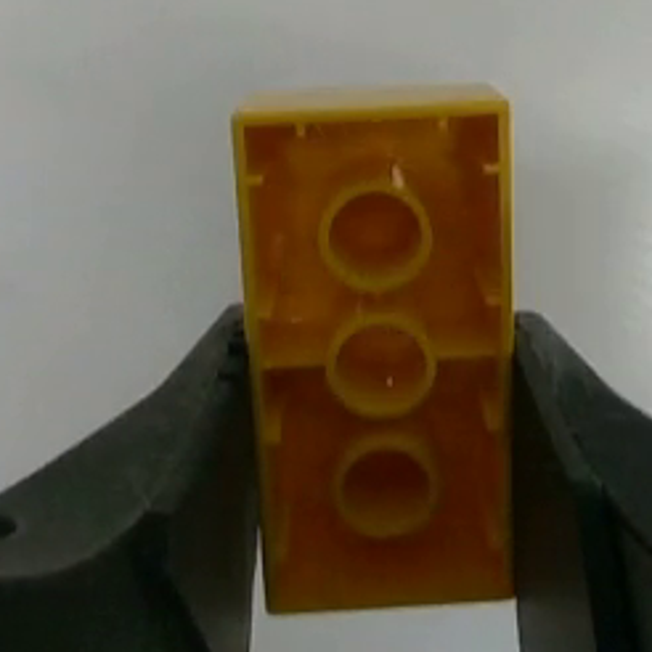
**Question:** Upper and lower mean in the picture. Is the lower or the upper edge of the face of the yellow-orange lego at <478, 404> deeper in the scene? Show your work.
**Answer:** Normal (right, down, forward): (-0.05, 0.30, -0.95)
Result: lower

